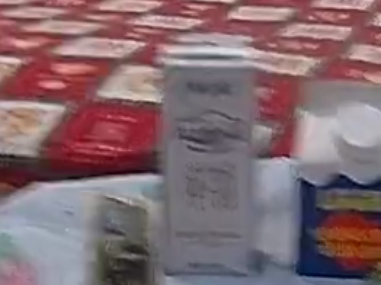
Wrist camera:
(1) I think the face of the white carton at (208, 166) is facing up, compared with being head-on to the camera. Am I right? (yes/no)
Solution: No
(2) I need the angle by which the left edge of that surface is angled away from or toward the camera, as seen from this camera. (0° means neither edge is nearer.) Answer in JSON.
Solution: {"direction": "away", "degrees": 1}
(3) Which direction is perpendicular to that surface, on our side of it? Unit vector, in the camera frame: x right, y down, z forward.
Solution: (-0.03, 0.34, -0.94)
